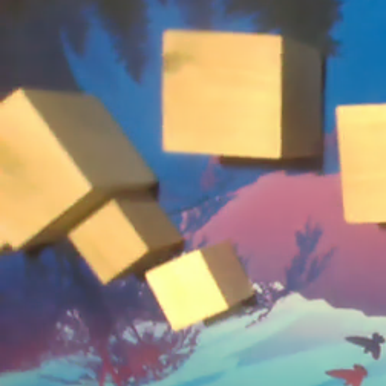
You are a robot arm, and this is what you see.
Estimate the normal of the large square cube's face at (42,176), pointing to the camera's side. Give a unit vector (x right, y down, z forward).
(-0.47, 0.11, -0.87)
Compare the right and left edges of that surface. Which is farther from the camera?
Left
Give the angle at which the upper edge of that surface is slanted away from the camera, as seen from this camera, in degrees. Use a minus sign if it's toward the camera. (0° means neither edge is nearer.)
-7
